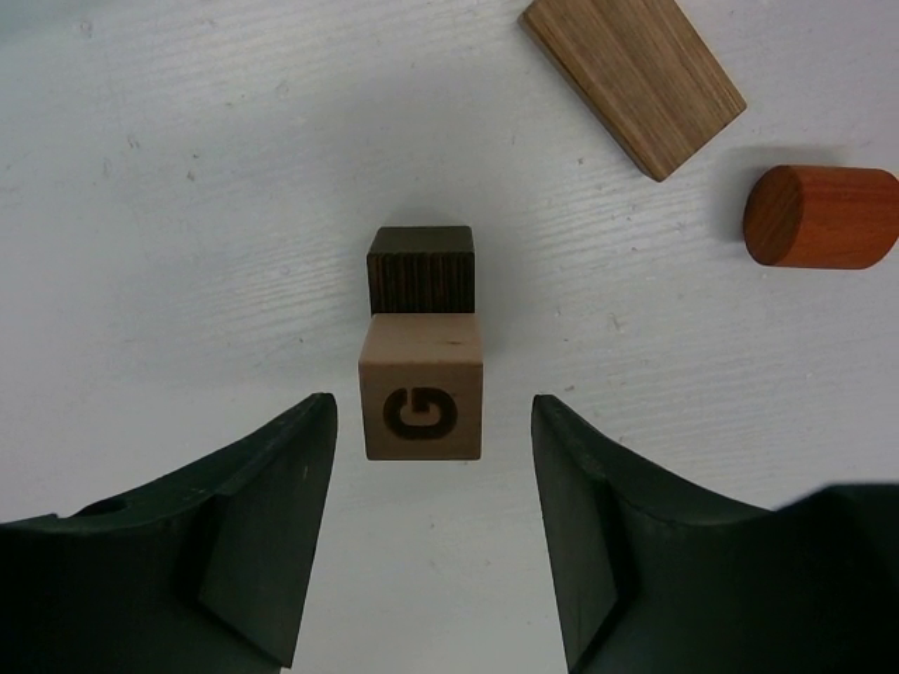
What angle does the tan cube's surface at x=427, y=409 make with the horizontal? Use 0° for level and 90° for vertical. 2 degrees.
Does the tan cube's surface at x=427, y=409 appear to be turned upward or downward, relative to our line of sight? Downward.
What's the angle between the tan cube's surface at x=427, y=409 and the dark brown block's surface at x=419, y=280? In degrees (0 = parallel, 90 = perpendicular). 2 degrees.
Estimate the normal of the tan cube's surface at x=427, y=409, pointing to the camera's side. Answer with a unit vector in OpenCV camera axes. (0.03, 0.41, -0.91)
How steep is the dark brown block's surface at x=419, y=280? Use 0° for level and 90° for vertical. 2 degrees.
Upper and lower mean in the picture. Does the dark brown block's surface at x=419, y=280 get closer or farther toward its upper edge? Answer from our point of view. Closer.
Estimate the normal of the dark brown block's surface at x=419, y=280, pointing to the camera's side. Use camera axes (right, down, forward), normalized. (0.02, 0.39, -0.92)
